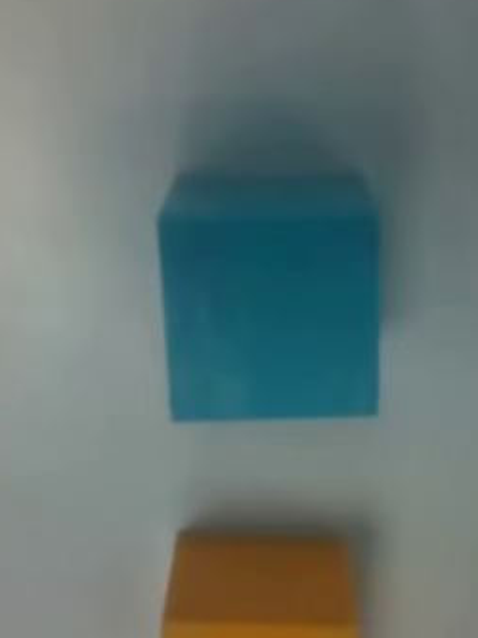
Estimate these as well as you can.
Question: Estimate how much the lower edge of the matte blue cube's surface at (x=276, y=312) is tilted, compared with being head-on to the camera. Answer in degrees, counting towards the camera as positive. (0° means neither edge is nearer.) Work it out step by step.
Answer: Normal (right, down, forward): (0.01, 0.28, -0.96)
Result: -16

